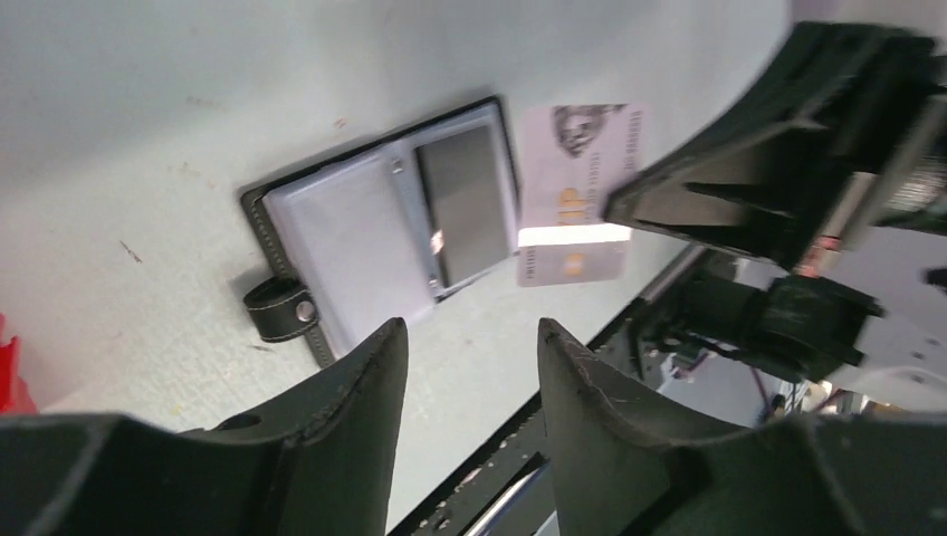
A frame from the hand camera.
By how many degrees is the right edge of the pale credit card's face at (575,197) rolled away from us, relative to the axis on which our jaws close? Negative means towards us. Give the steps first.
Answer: Normal (right, down, forward): x=0.12, y=0.46, z=-0.88
Line between the fingertips: x=1.00, y=-0.01, z=-0.01
Result: 7
